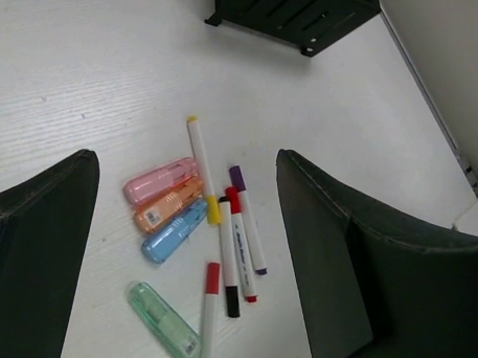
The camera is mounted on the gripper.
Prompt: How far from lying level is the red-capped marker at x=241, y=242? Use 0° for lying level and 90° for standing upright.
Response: 1 deg

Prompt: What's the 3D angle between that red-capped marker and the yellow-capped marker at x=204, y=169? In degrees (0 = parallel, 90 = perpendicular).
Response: 5 deg

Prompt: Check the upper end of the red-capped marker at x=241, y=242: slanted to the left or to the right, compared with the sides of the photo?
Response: left

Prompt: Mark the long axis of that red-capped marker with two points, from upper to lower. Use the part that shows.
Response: x=231, y=186 and x=251, y=302

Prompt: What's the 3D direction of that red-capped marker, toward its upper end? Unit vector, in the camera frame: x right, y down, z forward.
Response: [-0.17, -0.98, 0.13]

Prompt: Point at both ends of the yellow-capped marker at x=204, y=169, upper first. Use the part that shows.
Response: x=191, y=116 and x=217, y=224

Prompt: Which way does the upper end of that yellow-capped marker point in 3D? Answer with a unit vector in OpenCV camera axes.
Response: [-0.25, -0.96, 0.10]

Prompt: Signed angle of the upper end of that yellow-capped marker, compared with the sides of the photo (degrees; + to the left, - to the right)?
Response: 14

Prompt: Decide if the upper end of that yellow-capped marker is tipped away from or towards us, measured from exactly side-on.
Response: away

